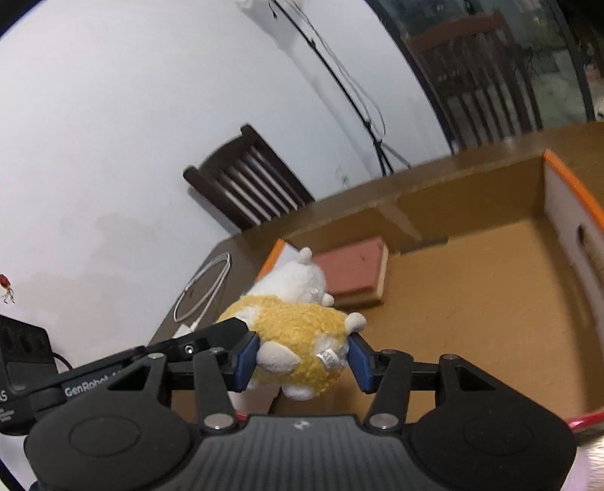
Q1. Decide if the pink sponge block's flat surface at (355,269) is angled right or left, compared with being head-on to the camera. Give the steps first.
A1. Normal (right, down, forward): x=-0.58, y=-0.68, z=-0.45
Result: left

